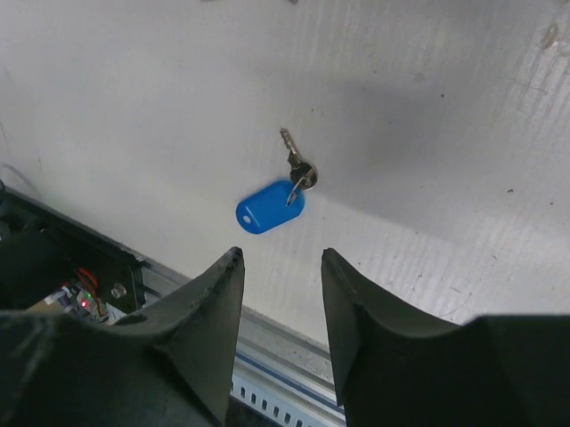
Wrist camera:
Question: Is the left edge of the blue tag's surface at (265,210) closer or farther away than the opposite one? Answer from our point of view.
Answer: farther away

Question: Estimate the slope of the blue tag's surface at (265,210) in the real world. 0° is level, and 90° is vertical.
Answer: 1°

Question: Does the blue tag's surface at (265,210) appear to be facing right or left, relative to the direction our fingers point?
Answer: left

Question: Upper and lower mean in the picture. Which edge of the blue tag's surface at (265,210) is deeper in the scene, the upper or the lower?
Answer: lower

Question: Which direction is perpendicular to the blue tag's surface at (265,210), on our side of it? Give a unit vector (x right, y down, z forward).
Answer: (-0.46, 0.42, -0.78)

